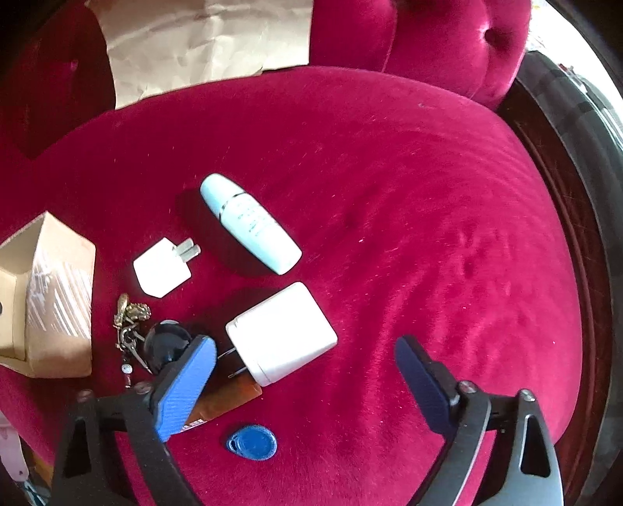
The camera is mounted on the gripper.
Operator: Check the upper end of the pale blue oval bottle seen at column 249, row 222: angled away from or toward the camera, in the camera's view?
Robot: away from the camera
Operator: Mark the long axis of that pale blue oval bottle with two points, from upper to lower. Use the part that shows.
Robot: column 207, row 177 and column 291, row 268
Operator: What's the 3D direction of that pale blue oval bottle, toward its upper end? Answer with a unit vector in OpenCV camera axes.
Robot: [-0.69, -0.72, 0.12]
